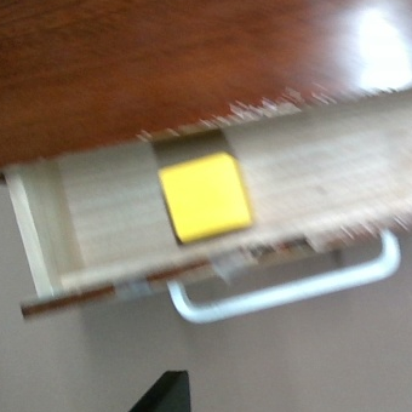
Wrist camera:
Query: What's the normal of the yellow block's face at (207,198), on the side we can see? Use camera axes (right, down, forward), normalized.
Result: (-0.16, -0.05, -0.99)
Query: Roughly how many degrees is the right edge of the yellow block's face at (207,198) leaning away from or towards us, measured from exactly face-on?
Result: Towards us by 9 degrees.
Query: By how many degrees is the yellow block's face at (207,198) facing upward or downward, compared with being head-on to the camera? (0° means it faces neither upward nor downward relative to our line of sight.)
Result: Upward by 4 degrees.
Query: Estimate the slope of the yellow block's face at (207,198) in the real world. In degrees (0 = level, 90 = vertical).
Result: 3 degrees.
